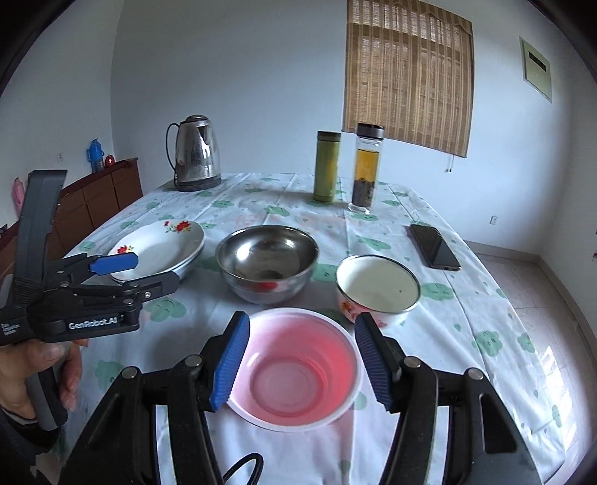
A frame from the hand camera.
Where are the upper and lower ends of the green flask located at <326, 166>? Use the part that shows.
<329, 131> and <323, 202>

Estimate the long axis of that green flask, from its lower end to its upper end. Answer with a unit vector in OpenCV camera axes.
(0.04, -0.87, -0.49)

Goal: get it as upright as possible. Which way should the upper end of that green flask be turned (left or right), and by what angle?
0 degrees

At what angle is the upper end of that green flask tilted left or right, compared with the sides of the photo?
right by 5 degrees

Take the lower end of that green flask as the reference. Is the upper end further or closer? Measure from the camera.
closer

